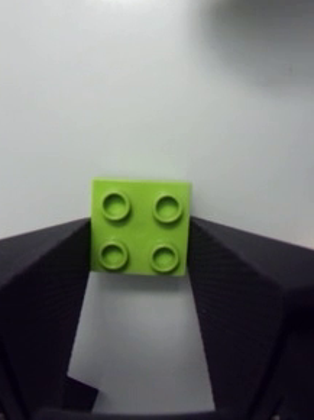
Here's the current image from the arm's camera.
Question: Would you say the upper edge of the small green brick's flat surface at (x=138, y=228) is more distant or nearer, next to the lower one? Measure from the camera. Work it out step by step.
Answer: Normal (right, down, forward): [0.04, 0.18, -0.98]
Result: Nearer.

